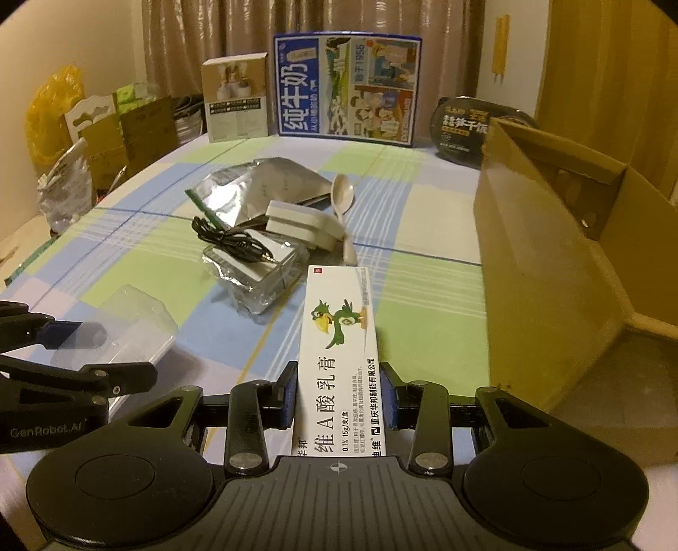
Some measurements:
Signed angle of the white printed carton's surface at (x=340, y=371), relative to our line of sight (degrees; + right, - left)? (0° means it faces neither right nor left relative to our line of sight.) 2
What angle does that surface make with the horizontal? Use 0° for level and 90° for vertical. 2 degrees.
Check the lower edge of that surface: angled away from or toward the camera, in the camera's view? Toward.
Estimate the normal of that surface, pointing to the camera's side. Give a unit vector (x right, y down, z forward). (0.02, -0.73, -0.68)
